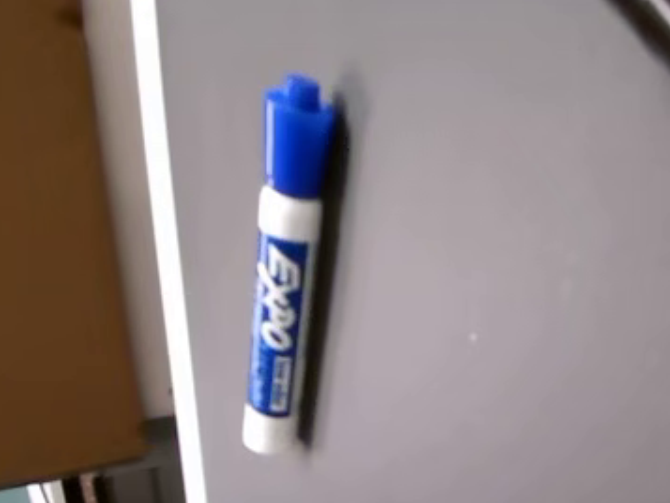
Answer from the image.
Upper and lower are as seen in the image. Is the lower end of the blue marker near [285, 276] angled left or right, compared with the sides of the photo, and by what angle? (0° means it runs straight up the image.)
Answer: Left by 5°
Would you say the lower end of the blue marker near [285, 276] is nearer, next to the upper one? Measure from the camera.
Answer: No
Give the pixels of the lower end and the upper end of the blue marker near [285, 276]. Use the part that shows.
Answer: [270, 454] and [302, 76]
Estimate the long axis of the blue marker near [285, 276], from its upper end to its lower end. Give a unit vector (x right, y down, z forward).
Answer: (-0.15, 0.86, 0.49)
